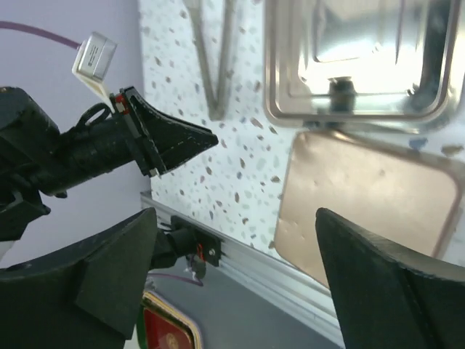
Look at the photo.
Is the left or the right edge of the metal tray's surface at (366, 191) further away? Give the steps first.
Normal (right, down, forward): (-0.75, 0.13, -0.64)
Result: left

